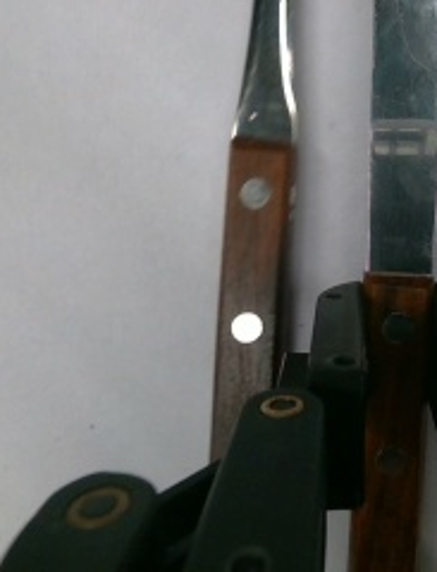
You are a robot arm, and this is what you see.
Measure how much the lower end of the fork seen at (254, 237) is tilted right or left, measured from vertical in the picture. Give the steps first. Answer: Ends: lower (234, 459); upper (276, 0)
Result: Left by 5°
